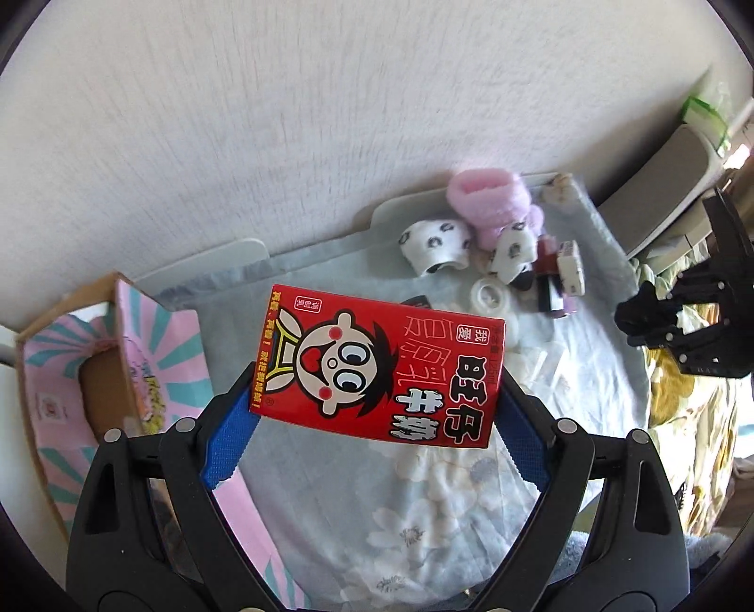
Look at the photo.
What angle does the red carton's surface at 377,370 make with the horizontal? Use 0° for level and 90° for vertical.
8 degrees

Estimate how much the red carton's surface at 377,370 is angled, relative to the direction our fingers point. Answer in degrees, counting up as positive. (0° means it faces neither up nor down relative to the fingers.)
31

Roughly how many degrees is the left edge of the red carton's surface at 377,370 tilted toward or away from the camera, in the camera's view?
0 degrees

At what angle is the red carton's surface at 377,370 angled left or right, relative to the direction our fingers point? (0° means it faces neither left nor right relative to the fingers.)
left by 1 degree

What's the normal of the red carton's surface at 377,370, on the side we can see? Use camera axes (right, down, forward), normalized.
(0.00, -0.24, -0.97)

